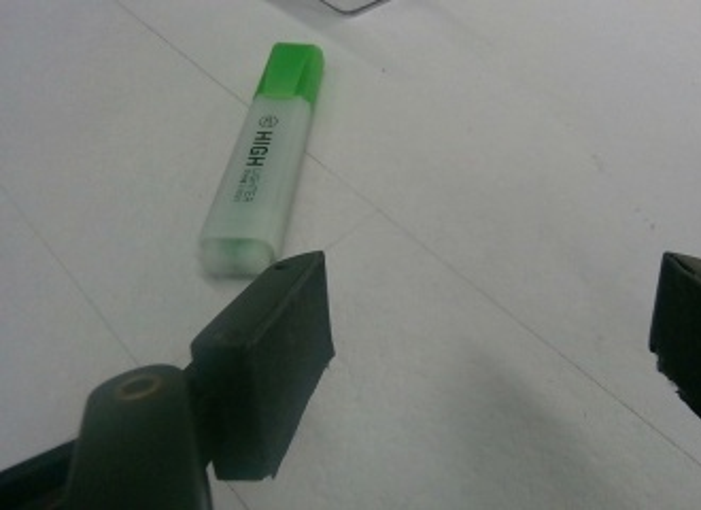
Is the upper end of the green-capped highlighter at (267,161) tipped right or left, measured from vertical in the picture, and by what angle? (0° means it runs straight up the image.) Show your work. Ends: upper (306,42); lower (230,277)
Result: 18 deg right.
